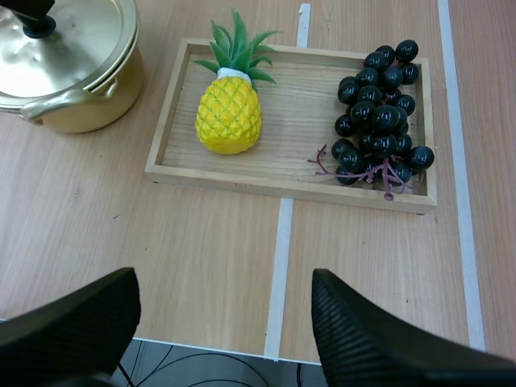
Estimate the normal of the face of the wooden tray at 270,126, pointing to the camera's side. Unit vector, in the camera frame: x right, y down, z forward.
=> [-0.03, -0.32, -0.95]
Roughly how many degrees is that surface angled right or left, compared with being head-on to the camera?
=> 0 degrees.
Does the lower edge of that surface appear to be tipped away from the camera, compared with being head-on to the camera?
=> No.
